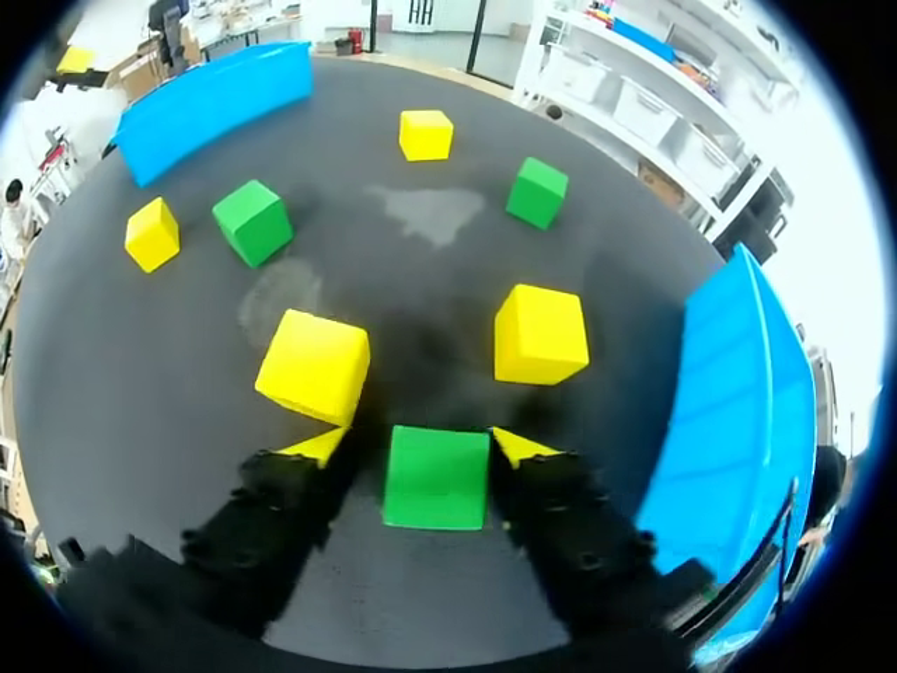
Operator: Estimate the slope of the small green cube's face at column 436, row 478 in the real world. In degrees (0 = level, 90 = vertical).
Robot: 0°
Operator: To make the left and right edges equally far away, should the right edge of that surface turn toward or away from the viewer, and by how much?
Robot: turn it 8° toward the viewer
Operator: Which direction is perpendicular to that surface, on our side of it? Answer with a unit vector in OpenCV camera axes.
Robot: [0.17, -0.41, -0.90]
